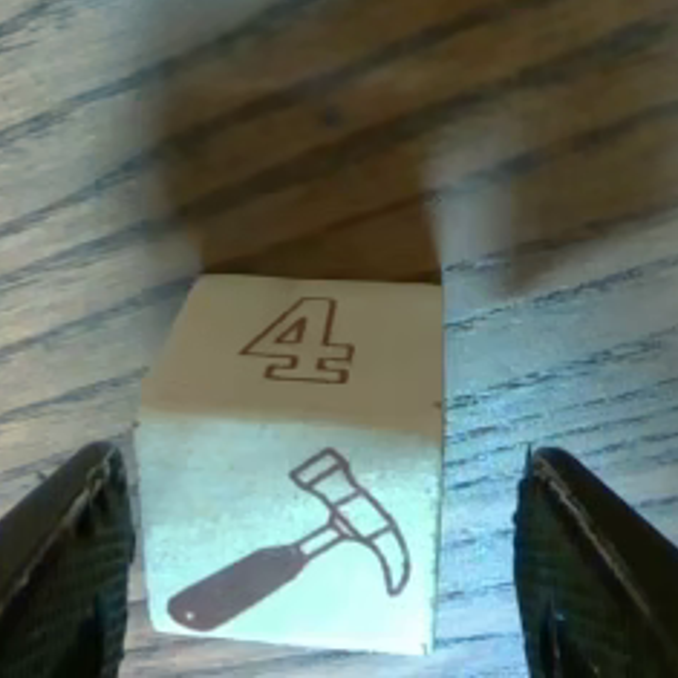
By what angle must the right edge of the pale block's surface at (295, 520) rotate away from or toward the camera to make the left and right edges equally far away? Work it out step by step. Normal (right, down, forward): [-0.06, 0.33, -0.94]
Result: Turn it away from the camera by 7 degrees.
